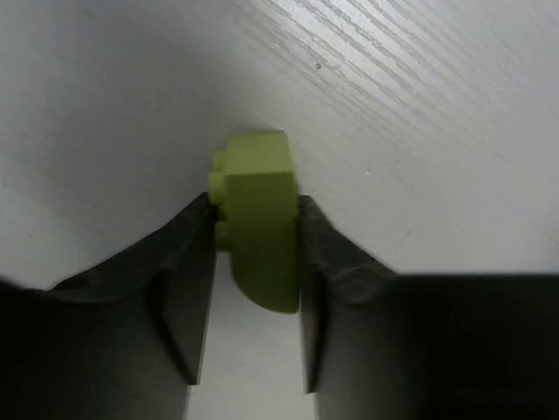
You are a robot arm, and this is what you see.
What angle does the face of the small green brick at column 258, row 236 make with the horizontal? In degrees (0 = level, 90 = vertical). 8 degrees
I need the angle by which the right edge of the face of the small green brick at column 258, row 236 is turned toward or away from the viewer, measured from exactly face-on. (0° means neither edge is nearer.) 3 degrees toward
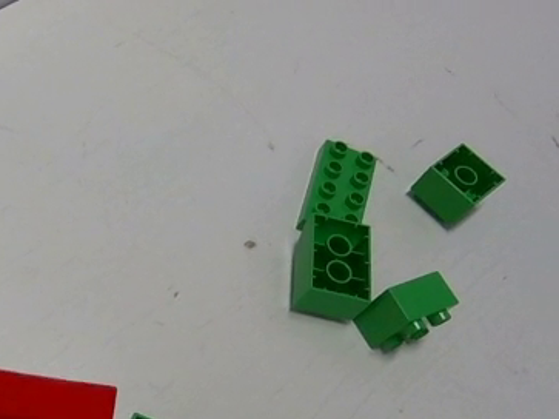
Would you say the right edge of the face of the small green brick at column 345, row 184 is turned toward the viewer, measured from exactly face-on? Nope
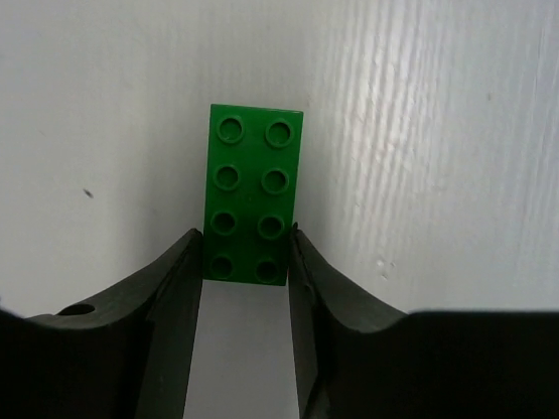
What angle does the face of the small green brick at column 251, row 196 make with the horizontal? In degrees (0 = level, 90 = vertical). 6 degrees
